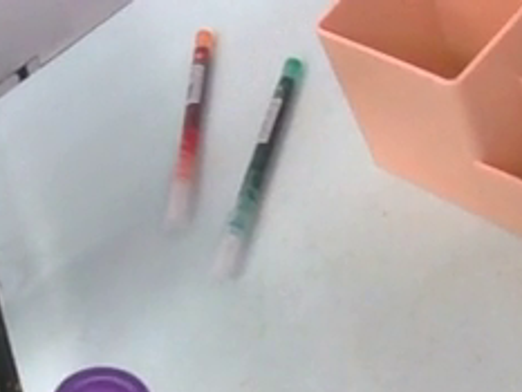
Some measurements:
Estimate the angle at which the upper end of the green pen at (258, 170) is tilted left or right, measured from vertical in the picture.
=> right by 18°
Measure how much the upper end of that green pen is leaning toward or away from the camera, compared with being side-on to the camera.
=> away by 35°
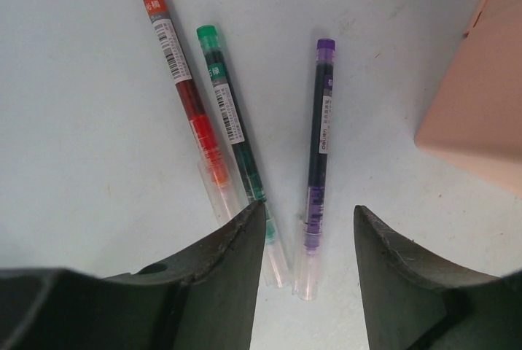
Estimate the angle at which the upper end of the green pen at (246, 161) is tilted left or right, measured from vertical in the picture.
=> left by 18°
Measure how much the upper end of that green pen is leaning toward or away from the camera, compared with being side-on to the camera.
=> toward by 7°
